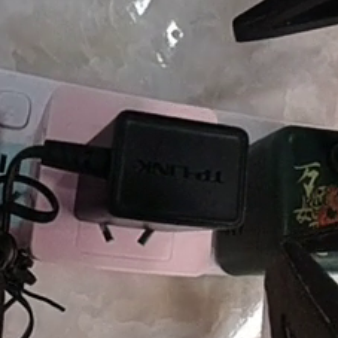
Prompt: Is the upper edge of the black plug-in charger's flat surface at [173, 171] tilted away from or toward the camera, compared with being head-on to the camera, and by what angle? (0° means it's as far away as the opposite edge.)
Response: 6 deg away

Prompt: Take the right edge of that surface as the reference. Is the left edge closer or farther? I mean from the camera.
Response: closer

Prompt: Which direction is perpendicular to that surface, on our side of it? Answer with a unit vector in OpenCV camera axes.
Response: [0.31, -0.11, -0.94]

